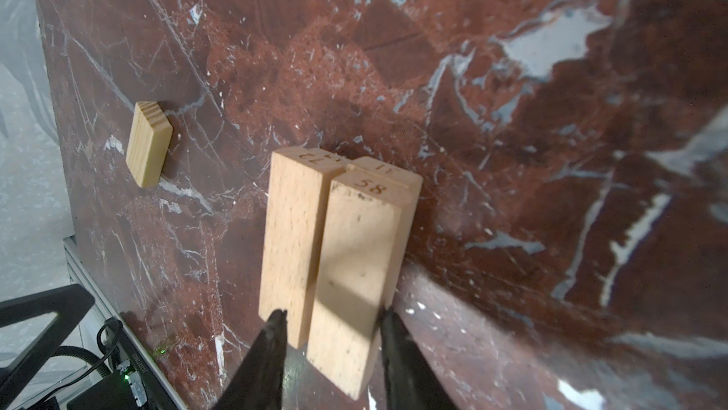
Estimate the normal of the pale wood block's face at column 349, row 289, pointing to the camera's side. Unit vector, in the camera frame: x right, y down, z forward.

x=-0.44, y=0.30, z=-0.85

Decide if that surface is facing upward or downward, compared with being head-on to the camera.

Down

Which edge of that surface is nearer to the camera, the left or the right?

Right

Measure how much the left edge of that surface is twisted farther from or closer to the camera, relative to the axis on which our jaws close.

33 deg farther

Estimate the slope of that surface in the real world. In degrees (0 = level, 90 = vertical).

3 deg

